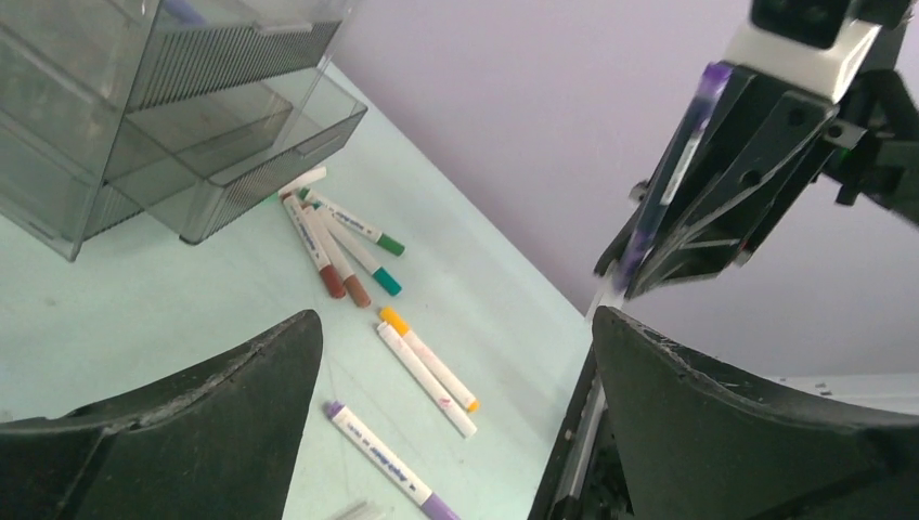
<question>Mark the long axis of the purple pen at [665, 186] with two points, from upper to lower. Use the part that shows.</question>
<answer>[722, 62] and [615, 293]</answer>
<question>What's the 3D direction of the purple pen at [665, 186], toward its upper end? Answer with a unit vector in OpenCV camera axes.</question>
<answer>[0.15, -0.79, -0.60]</answer>
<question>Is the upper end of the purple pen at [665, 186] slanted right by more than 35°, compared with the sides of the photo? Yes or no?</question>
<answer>No</answer>
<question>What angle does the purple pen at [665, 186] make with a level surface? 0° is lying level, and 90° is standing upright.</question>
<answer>62°</answer>
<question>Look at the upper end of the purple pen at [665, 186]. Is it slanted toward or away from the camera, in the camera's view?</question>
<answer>Toward</answer>
